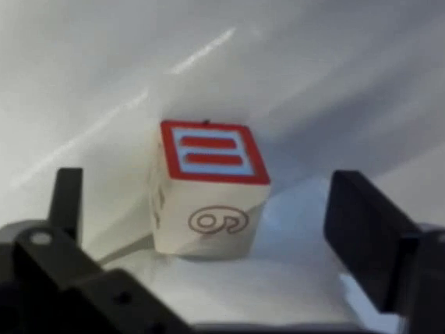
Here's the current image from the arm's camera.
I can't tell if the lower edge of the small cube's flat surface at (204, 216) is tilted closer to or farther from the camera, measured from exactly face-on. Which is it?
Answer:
farther
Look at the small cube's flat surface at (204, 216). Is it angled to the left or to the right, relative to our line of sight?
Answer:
right
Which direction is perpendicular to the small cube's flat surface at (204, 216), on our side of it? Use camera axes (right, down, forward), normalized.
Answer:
(0.18, 0.61, -0.77)
